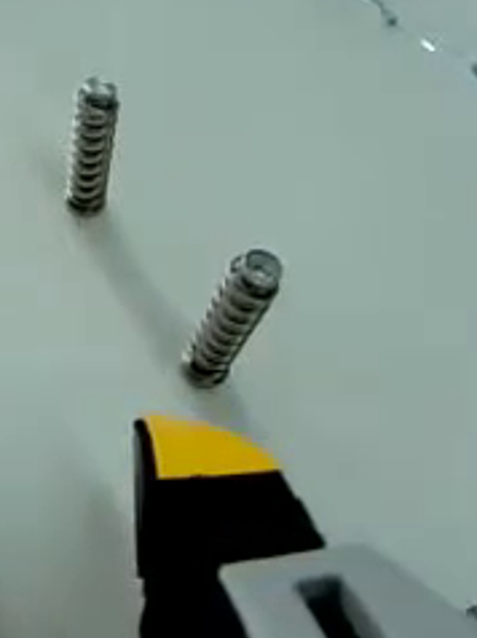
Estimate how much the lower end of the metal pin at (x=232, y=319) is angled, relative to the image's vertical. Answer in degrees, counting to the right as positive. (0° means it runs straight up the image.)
-29
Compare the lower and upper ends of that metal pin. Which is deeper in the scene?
Lower
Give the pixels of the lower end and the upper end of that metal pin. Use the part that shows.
(x=194, y=384) and (x=266, y=252)
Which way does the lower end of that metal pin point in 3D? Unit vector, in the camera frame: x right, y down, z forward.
(-0.30, 0.54, 0.79)
